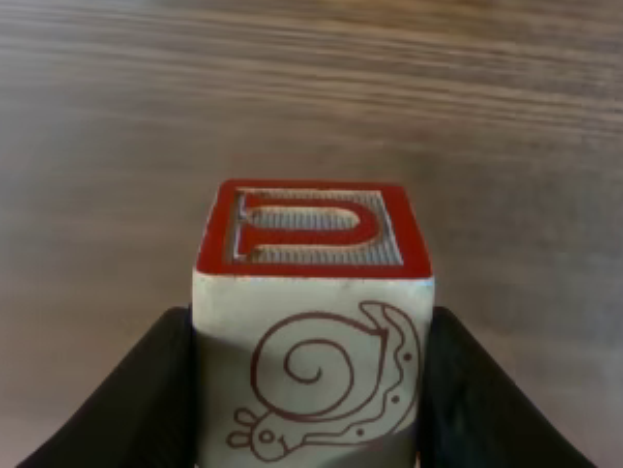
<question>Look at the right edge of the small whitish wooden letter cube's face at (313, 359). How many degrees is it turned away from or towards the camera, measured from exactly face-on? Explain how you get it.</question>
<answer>Normal (right, down, forward): (0.04, 0.43, -0.90)
Result: 3° away from the camera</answer>
